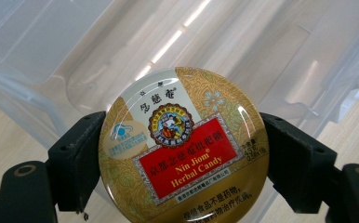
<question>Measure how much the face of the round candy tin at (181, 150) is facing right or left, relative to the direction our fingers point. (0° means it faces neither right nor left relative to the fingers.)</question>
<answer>0 deg</answer>
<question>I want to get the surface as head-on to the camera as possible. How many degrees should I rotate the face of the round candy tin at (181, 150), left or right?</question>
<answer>turn it 6 deg left</answer>
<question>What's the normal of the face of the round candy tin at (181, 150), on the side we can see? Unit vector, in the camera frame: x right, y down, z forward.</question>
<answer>[0.09, -0.09, -0.99]</answer>
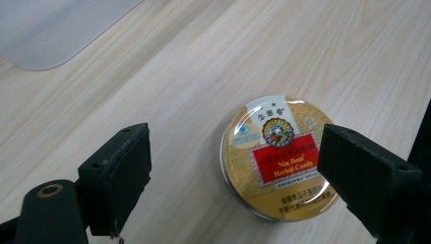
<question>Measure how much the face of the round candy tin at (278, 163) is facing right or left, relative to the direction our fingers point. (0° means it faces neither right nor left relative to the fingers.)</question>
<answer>4 deg right</answer>
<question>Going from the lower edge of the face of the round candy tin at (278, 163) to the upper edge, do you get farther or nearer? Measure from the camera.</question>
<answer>farther</answer>
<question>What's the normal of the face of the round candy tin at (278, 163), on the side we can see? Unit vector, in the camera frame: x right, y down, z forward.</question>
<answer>[0.05, -0.36, -0.93]</answer>
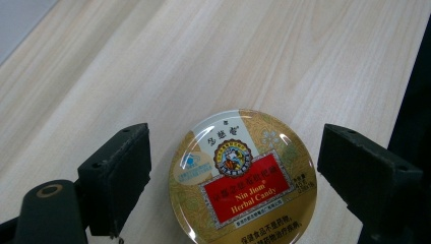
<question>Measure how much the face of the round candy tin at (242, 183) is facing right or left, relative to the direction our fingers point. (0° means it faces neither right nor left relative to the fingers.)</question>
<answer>3 deg right</answer>
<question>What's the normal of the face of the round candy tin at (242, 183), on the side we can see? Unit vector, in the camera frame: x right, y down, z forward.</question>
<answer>[0.04, -0.24, -0.97]</answer>
